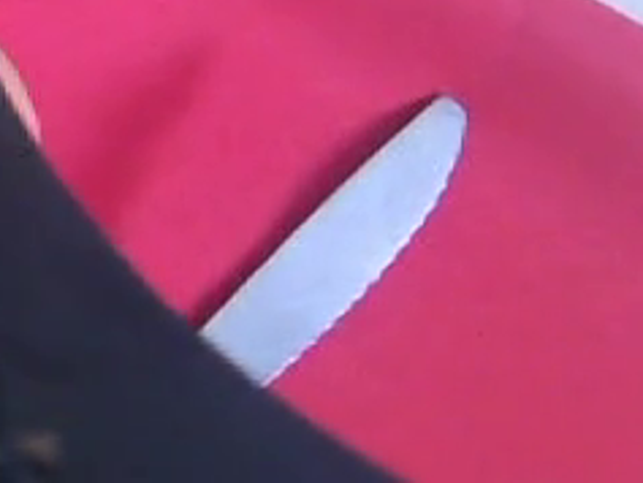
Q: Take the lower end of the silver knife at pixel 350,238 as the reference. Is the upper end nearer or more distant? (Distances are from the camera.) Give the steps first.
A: Ends: upper 468,111; lower 231,365
Axis, lower to upper (right, down, forward): x=0.66, y=-0.69, z=0.28
Result: more distant
